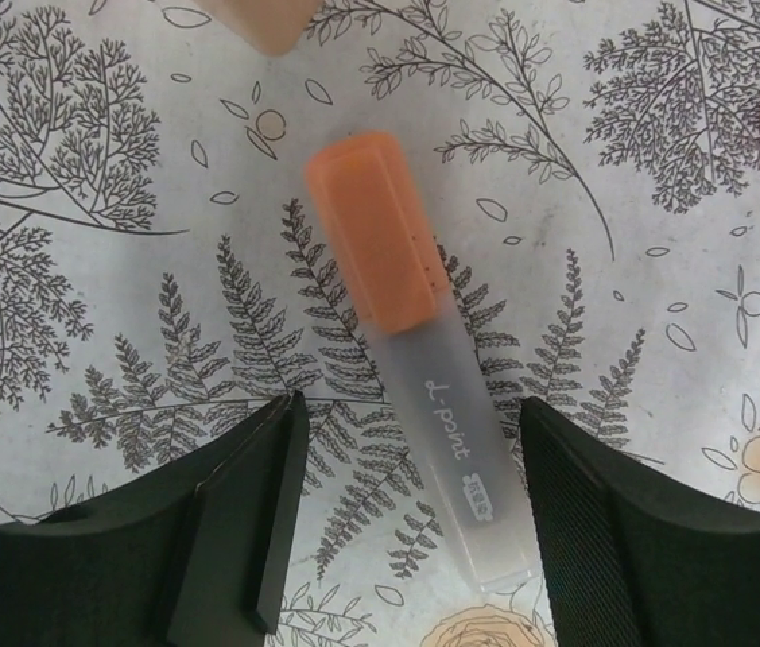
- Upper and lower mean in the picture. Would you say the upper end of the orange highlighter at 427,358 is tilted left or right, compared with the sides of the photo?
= left
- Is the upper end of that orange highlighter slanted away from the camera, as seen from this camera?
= no
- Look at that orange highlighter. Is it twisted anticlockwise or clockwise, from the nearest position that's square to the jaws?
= anticlockwise
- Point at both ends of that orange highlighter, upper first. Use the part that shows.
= 347,139 and 510,586
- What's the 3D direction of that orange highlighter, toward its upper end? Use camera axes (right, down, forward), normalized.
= (-0.35, -0.93, -0.15)
